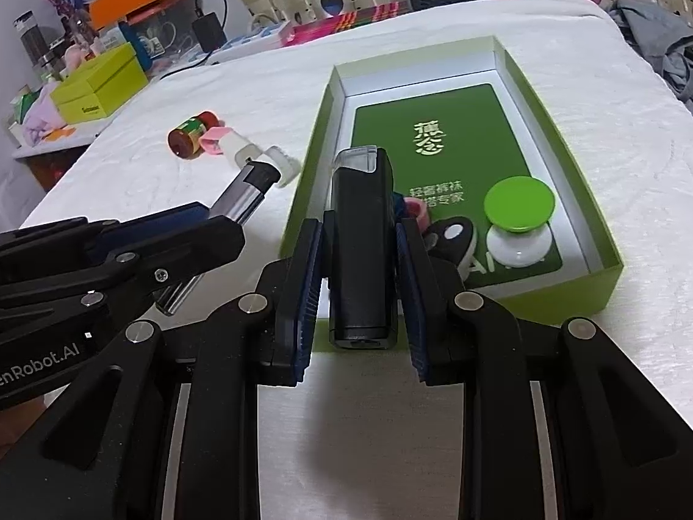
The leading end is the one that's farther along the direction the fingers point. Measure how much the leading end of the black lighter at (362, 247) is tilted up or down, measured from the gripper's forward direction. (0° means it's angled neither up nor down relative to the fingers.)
40 degrees up
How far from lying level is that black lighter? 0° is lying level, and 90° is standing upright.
19 degrees
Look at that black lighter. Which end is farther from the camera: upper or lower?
upper
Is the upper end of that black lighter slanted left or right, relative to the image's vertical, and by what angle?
2 degrees right
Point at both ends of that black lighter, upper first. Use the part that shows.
(365, 146) and (359, 348)
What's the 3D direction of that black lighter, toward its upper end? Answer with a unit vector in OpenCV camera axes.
(0.04, -0.96, 0.27)
